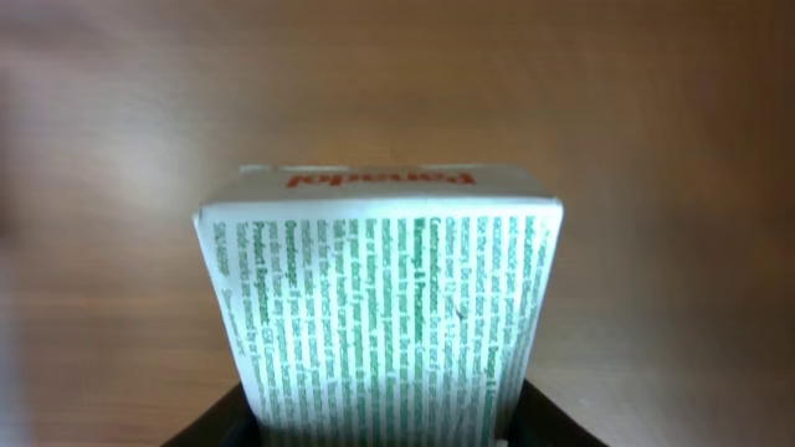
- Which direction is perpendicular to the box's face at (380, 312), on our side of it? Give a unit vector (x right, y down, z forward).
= [0.04, 0.39, -0.92]
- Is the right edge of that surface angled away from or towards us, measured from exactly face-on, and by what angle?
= 0°
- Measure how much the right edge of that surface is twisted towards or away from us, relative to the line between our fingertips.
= 2° away
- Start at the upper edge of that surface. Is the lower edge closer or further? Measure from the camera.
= further
